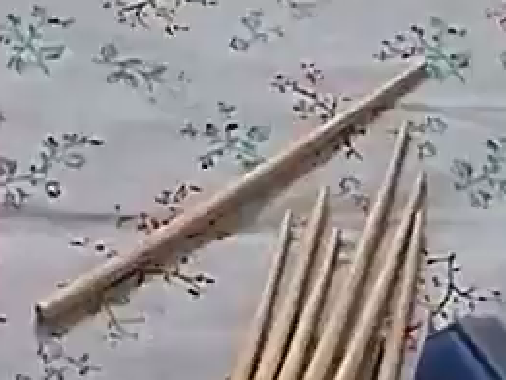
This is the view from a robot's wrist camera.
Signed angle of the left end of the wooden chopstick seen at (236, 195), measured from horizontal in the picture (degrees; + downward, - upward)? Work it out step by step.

Ends: left (38, 319); right (429, 64)
Result: 33

